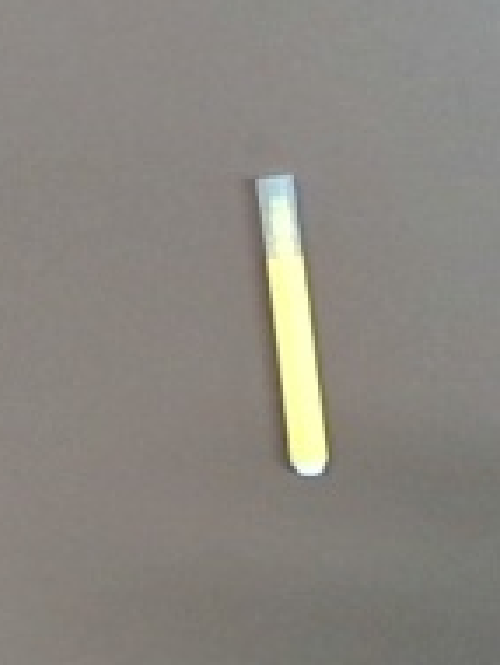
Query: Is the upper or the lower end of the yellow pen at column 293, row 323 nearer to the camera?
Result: the upper end
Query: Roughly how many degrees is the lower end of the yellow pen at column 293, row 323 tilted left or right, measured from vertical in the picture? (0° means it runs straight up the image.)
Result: right by 7 degrees
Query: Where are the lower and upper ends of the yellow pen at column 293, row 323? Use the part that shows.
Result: column 310, row 474 and column 275, row 175
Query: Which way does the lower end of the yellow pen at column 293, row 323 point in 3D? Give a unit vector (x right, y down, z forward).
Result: [0.11, 0.97, 0.20]
